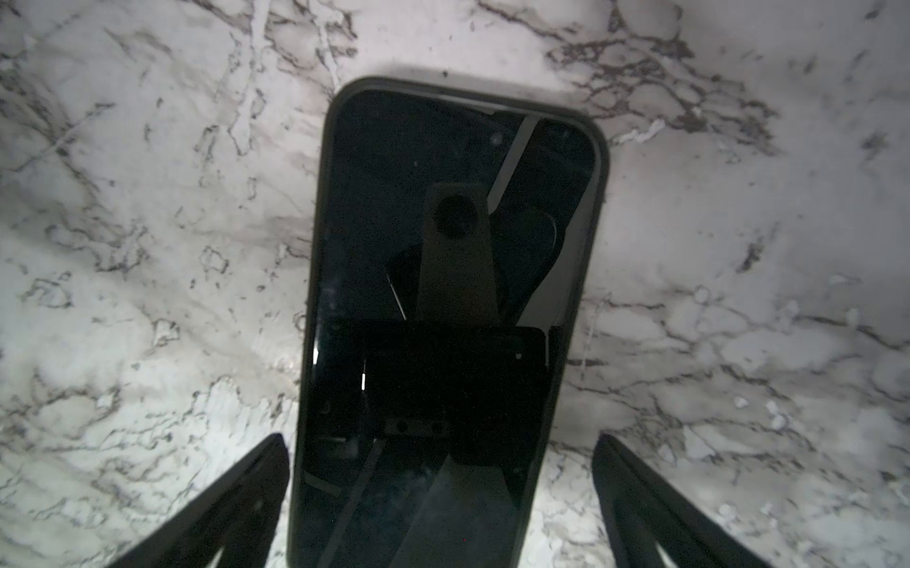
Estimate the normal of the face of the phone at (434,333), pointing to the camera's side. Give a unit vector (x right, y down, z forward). (0.02, 0.18, -0.98)
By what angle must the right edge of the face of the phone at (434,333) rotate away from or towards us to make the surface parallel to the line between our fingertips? turn it away from us by 2 degrees
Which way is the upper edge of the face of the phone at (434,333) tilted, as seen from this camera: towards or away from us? towards
